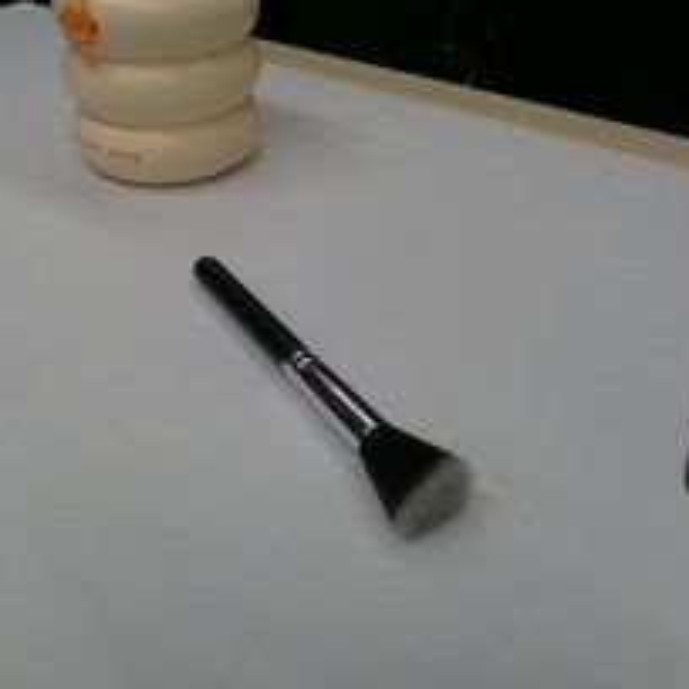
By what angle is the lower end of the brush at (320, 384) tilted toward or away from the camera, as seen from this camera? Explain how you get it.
Ends: lower (451, 517); upper (198, 261)
Axis, upper to lower (right, down, forward): [0.57, 0.51, -0.65]
Result: 42 deg toward the camera

